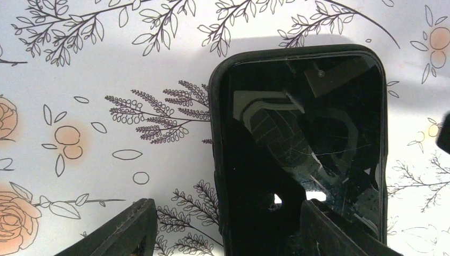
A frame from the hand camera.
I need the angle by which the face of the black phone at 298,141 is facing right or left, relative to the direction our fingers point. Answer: Right by 12 deg
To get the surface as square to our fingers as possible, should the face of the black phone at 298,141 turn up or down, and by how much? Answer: Turn it down by 17 deg
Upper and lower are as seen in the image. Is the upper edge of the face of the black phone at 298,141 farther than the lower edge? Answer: No
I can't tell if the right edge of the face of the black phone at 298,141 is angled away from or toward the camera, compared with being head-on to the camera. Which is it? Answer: Away
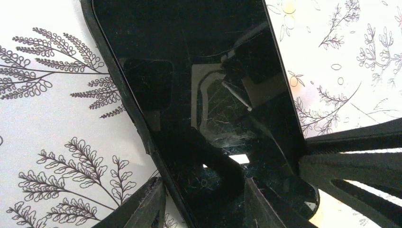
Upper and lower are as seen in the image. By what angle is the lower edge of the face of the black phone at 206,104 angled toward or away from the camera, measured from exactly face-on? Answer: Away by 4 deg
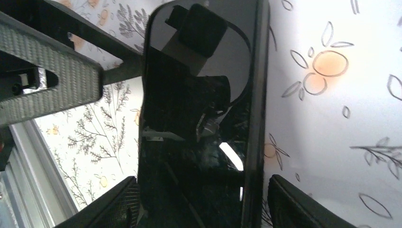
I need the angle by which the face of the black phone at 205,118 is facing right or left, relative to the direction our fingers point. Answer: Left by 20 deg
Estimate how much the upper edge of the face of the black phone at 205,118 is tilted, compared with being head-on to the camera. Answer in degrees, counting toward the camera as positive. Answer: -1
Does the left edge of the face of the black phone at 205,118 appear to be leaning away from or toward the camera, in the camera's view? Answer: Away
